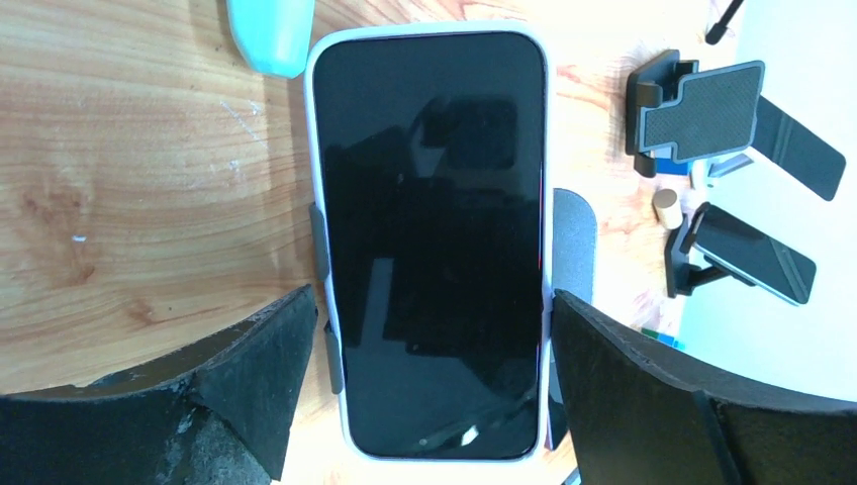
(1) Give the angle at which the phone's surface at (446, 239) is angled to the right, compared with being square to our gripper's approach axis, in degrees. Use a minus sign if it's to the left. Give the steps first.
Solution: Normal (right, down, forward): x=-0.06, y=0.25, z=-0.97
Fingers: x=0.02, y=-0.77, z=0.64
Result: -4
